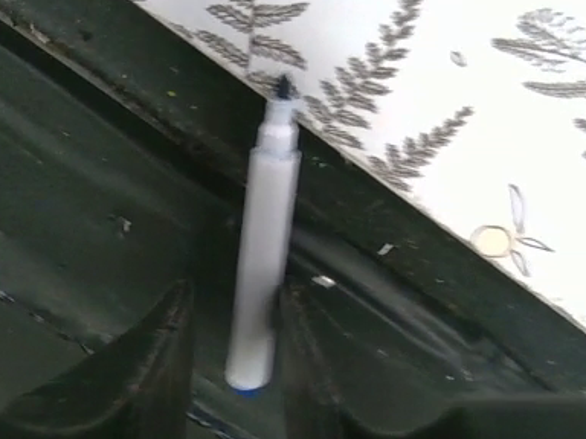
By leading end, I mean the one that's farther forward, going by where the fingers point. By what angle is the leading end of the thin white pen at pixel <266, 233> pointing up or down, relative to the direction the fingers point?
70° up
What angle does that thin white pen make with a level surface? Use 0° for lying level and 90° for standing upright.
1°
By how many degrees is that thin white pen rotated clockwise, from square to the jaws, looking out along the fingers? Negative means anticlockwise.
6
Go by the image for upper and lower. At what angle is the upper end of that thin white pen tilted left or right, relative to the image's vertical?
8° right
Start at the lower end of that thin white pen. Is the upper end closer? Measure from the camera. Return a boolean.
True
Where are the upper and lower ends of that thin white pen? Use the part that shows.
<287, 75> and <244, 392>
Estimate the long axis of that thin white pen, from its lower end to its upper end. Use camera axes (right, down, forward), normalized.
(0.14, -0.86, -0.49)
